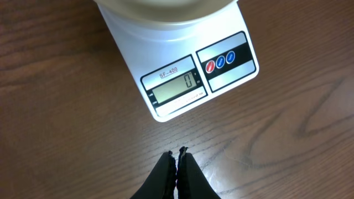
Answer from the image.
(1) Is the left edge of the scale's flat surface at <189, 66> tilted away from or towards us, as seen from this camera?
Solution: Towards.
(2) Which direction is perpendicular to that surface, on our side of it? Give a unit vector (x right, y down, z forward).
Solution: (0.18, 0.16, -0.97)
